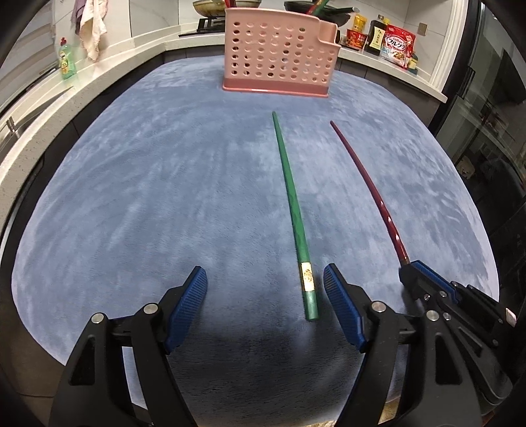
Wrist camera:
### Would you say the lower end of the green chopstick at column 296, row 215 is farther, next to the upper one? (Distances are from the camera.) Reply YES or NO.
NO

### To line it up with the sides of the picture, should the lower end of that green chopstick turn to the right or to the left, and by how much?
Turn it 11 deg to the left

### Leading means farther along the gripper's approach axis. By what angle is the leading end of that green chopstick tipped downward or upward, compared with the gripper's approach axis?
41 deg upward

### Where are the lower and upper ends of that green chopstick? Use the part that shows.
column 312, row 320 and column 273, row 111

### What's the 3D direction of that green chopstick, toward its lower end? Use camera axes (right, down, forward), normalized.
[0.07, 0.83, -0.55]

